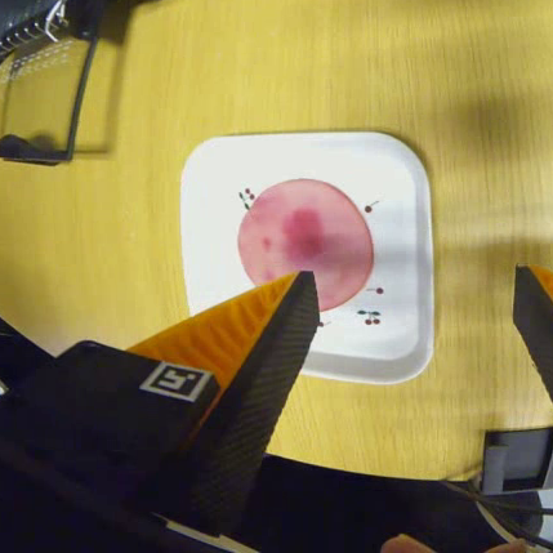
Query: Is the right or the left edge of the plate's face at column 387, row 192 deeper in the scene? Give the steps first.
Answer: Normal (right, down, forward): [-0.52, 0.25, -0.81]
Result: left
